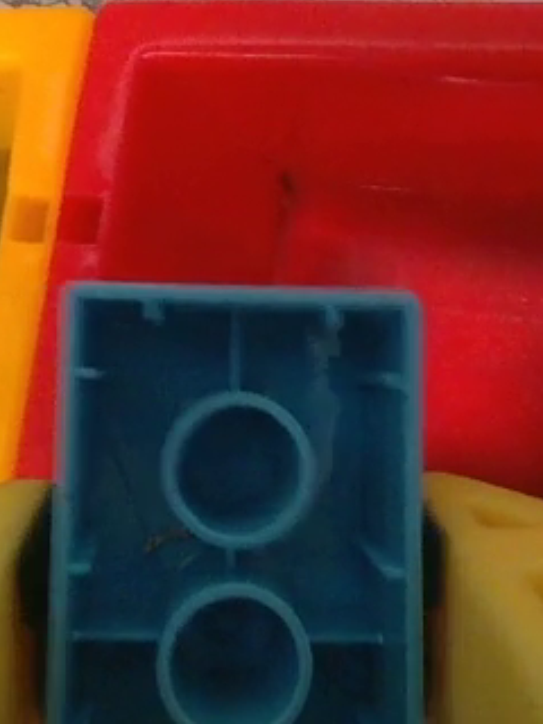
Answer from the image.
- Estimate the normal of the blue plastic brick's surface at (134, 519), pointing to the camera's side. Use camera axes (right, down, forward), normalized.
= (0.08, 0.03, -1.00)
